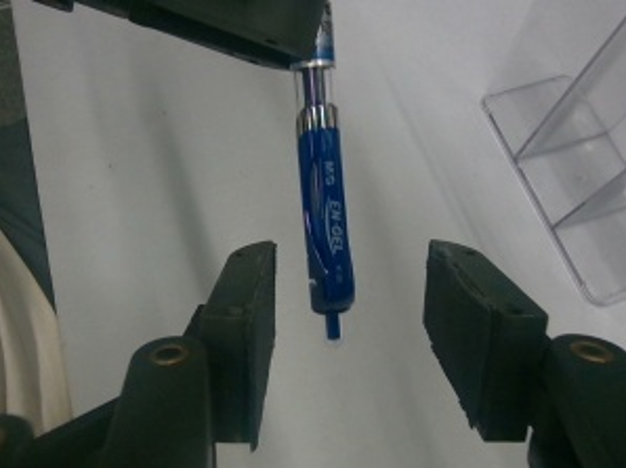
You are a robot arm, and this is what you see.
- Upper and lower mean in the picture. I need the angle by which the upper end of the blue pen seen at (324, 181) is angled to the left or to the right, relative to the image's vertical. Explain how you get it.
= Ends: upper (309, 4); lower (337, 341)
Result: To the left by 5°.
